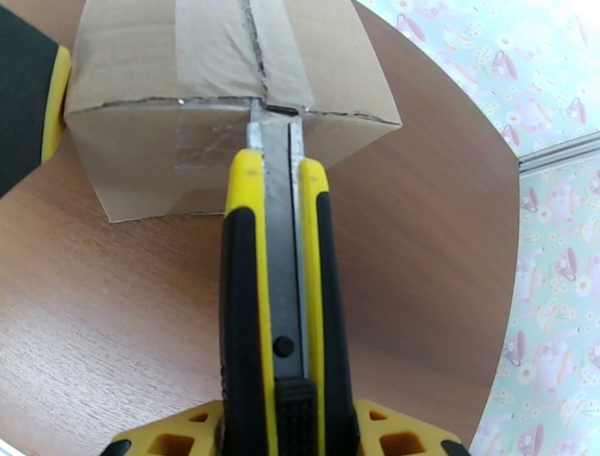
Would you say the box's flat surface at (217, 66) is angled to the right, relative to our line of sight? Yes
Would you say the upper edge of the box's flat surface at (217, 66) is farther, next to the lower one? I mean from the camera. Yes
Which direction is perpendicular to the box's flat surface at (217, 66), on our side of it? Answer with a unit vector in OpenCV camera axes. [0.43, -0.16, -0.89]
